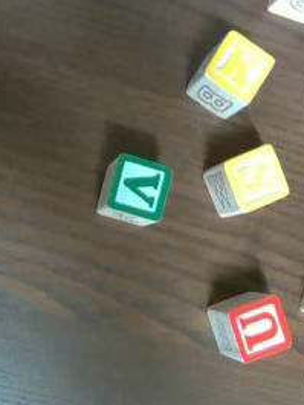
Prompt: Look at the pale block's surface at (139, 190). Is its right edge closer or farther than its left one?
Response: Farther

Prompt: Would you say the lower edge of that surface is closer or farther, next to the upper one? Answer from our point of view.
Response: Closer

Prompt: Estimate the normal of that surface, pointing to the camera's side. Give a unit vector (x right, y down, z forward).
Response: [0.25, -0.13, -0.96]

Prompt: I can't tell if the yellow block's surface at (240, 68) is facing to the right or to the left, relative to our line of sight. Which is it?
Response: To the right

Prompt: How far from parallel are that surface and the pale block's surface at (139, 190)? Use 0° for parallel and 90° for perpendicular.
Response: 2°

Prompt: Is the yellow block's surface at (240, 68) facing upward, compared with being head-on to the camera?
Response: Yes

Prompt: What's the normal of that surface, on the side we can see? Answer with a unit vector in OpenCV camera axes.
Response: [0.26, -0.09, -0.96]

